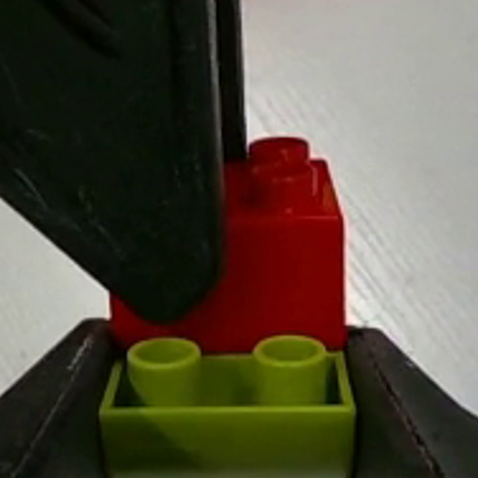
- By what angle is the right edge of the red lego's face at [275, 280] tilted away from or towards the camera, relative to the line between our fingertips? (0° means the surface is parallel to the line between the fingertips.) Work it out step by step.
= Normal (right, down, forward): x=-0.02, y=0.20, z=-0.98
Line between the fingertips: x=1.00, y=-0.01, z=-0.01
Result: 1 deg towards the camera.
